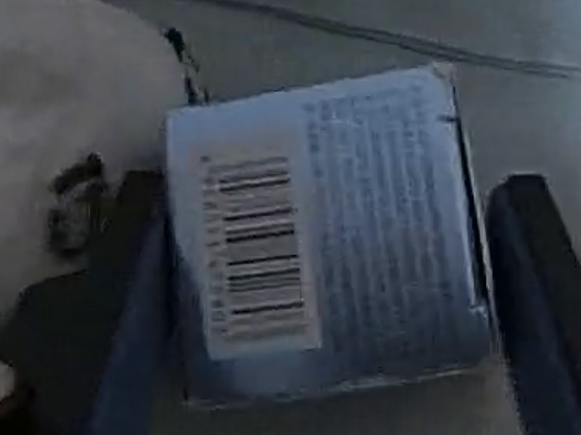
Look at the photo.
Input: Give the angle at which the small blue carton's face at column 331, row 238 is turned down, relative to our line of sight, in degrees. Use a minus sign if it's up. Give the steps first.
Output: Normal (right, down, forward): [-0.18, -0.10, -0.98]
Result: -4
